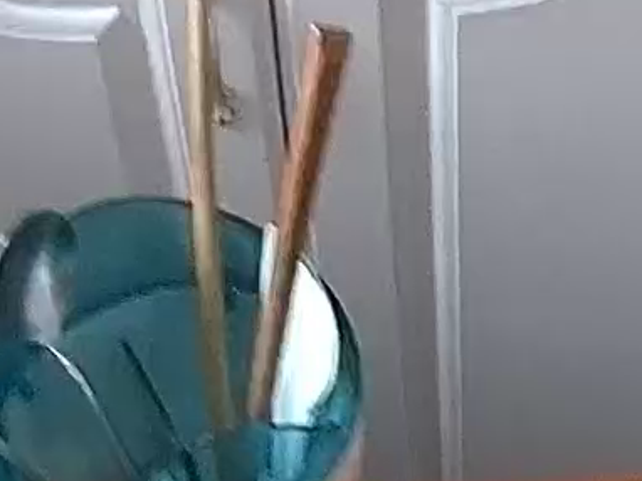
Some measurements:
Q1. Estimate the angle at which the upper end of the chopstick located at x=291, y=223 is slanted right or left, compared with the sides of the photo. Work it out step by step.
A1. Ends: upper x=334, y=27; lower x=255, y=420
Result: 11 degrees right

